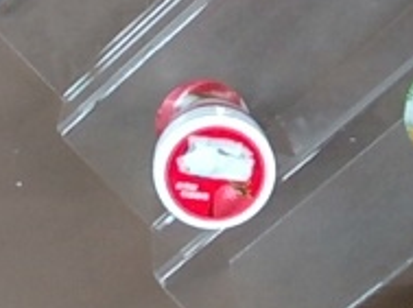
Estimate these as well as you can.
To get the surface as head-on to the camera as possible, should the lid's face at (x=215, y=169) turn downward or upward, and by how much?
Turn it 18° up.
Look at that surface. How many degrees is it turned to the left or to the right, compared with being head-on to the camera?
8° right.
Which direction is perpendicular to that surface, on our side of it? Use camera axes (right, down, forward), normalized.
(0.13, 0.29, -0.95)
